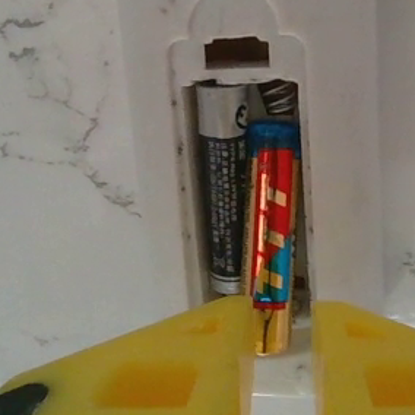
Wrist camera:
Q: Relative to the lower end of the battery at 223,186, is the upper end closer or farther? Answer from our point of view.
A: Closer
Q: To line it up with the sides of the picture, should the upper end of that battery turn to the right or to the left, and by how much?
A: Turn it 2° right
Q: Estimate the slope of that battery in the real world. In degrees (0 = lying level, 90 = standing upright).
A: 0°
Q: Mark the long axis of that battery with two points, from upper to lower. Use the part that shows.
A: 220,82 and 226,295
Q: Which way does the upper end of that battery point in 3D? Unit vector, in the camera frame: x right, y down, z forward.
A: (-0.04, -0.93, -0.38)
